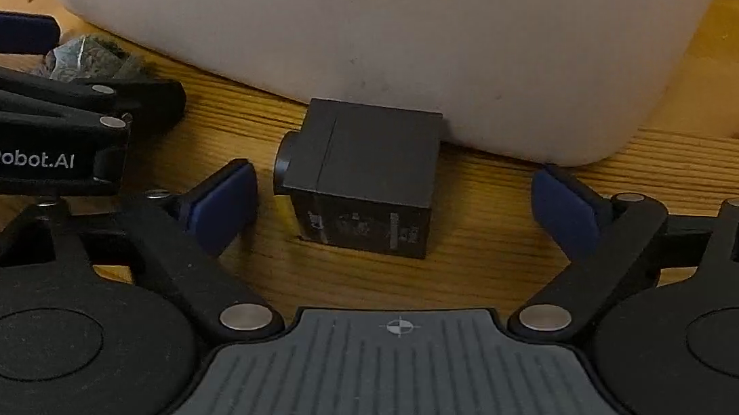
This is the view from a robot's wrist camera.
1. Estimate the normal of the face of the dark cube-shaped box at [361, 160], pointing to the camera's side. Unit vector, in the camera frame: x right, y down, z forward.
x=-0.01, y=-0.48, z=-0.88
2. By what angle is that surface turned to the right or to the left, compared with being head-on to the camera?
Left by 2 deg
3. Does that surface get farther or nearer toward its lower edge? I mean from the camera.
Nearer
